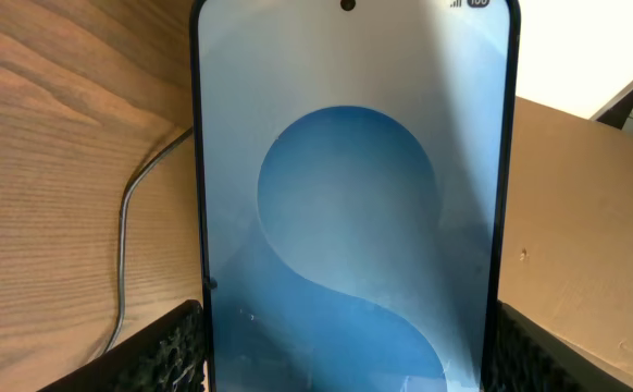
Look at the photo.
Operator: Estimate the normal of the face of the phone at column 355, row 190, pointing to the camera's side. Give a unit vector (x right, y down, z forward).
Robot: [-0.18, 0.18, -0.97]
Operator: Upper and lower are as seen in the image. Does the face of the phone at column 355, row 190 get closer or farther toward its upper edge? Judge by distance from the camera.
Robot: closer
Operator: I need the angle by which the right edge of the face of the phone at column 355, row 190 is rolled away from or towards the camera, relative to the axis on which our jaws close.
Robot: 5° towards
